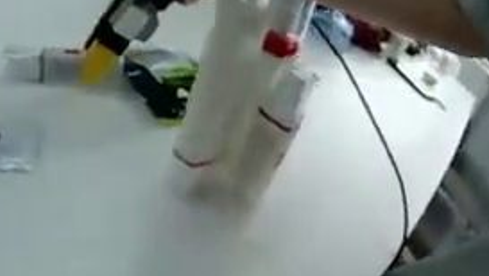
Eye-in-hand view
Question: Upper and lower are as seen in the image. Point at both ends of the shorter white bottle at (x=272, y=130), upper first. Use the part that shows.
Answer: (x=300, y=64) and (x=240, y=194)

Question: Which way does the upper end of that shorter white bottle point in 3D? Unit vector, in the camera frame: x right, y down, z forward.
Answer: [0.38, -0.80, -0.46]

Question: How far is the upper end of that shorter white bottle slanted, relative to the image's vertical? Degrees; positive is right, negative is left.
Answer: 25

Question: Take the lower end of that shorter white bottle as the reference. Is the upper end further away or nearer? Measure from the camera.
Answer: Nearer.

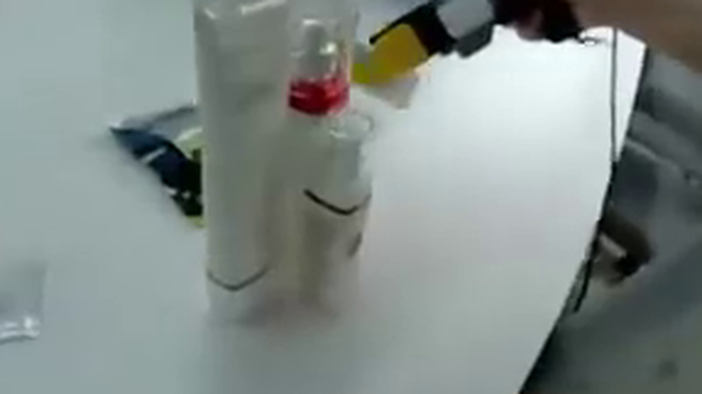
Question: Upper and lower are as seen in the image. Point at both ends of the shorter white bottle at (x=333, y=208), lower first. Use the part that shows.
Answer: (x=321, y=306) and (x=343, y=110)

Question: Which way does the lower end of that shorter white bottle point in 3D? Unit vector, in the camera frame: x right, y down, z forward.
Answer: [-0.11, 0.84, 0.53]

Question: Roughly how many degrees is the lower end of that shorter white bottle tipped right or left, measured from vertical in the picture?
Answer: Left by 6 degrees.

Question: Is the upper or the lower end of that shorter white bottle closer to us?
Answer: Upper.

